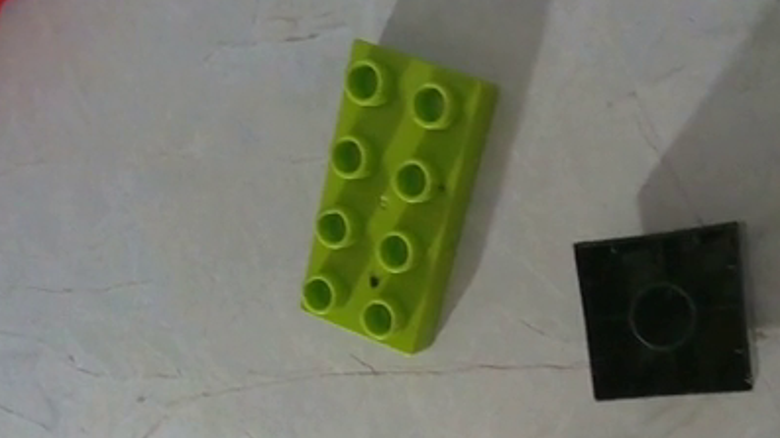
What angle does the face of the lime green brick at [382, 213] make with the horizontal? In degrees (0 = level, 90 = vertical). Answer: 1°
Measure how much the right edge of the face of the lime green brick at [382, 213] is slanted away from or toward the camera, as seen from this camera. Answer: Toward the camera by 29°
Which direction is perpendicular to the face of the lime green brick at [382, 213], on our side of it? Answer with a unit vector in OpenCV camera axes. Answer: [-0.48, 0.06, -0.88]
